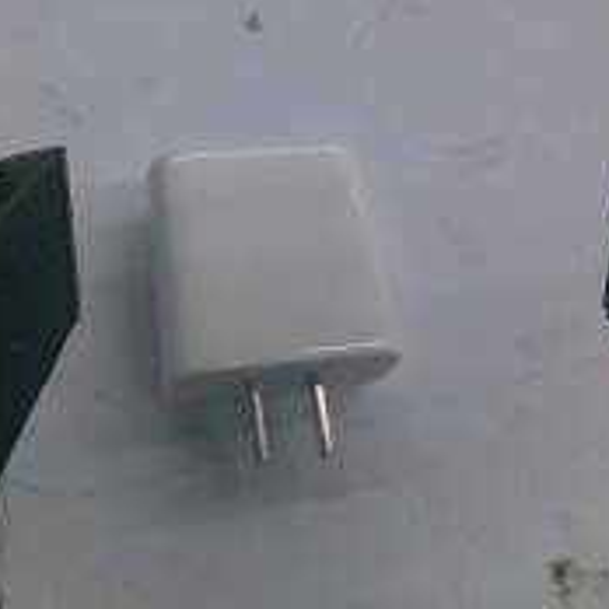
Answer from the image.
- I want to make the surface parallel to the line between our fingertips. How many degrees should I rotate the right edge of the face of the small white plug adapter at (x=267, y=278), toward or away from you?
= turn it 8 degrees toward me
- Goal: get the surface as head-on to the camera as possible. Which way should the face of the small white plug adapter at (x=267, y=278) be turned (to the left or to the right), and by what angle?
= turn it 8 degrees to the left
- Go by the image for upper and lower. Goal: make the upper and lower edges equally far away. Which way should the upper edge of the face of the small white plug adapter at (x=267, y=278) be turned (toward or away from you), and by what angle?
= turn it 23 degrees toward me
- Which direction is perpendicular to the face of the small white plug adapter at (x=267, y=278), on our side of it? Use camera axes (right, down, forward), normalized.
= [0.17, -0.35, -0.92]
